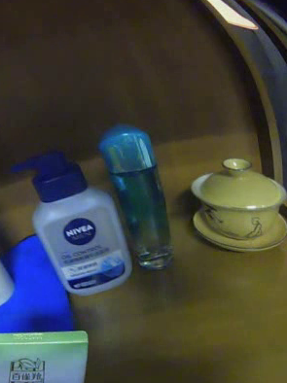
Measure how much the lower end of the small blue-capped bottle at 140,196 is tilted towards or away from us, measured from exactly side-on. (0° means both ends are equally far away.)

away by 29 degrees

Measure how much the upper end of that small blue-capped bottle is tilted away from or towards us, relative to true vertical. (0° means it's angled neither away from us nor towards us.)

0 degrees

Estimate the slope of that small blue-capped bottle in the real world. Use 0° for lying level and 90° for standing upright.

88 degrees

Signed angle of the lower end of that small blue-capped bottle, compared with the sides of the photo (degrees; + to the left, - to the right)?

-14

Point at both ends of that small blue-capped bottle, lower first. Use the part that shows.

155,269 and 118,125

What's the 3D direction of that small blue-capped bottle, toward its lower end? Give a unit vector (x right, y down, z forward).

x=0.16, y=0.89, z=0.44

